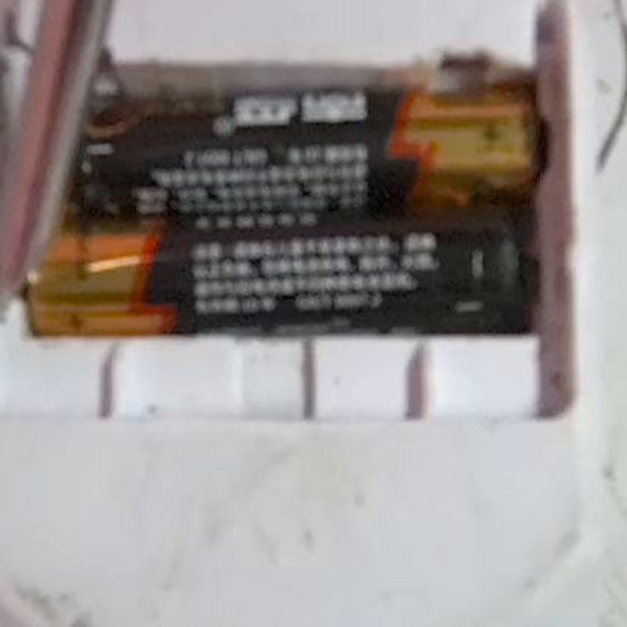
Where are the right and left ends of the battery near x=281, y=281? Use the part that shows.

x=534, y=271 and x=27, y=291

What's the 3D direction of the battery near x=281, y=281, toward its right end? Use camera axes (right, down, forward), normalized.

(1.00, -0.04, -0.01)

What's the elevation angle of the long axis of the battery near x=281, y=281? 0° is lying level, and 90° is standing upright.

1 degree

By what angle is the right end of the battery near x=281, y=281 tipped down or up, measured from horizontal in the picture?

up by 2 degrees

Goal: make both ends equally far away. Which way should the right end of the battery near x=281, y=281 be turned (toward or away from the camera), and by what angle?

turn it away from the camera by 2 degrees

